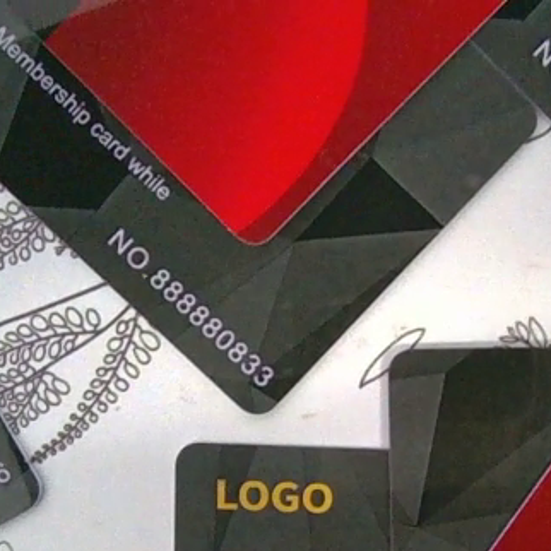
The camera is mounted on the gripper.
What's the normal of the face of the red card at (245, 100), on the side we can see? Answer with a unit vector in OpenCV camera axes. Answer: x=-0.16, y=-0.10, z=-0.98
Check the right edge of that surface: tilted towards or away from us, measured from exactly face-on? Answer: towards
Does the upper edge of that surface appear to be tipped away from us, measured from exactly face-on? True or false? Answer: true
